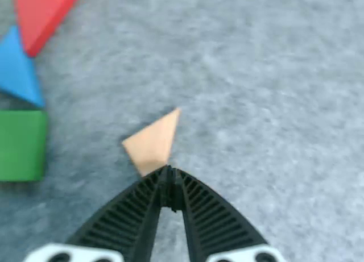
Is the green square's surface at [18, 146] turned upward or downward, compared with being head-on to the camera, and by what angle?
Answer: Up by 6 degrees.
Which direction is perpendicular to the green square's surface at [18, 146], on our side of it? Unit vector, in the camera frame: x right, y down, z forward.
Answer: x=0.02, y=-0.14, z=-0.99
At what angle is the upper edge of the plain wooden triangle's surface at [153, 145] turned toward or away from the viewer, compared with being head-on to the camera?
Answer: Away by 3 degrees.
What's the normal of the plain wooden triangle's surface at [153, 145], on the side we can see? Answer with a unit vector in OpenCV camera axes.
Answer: x=0.05, y=-0.11, z=-0.99
